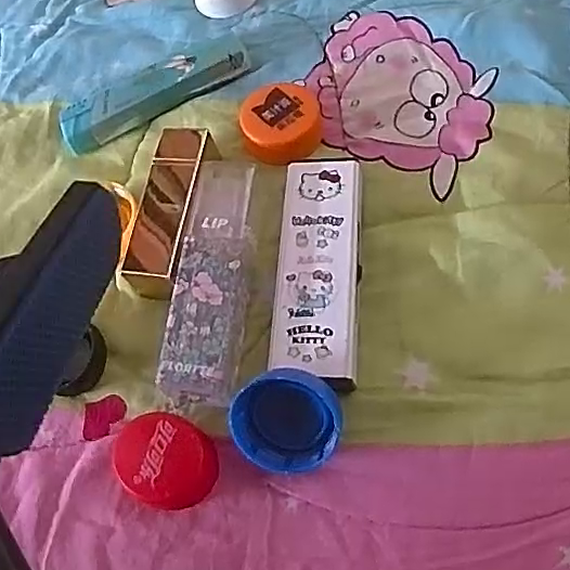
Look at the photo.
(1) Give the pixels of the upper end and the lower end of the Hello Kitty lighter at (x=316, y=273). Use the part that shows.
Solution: (x=323, y=158) and (x=309, y=388)
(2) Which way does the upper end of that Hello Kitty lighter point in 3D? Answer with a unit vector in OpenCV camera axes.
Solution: [0.08, -0.92, 0.38]
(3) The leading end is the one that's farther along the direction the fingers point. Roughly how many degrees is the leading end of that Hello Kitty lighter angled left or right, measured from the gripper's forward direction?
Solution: right by 1°
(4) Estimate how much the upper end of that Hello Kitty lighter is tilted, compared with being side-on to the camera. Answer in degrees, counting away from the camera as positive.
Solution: 24
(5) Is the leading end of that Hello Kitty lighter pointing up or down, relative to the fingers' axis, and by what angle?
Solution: up by 28°
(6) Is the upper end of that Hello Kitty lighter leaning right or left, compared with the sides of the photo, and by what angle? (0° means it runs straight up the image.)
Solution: right by 3°
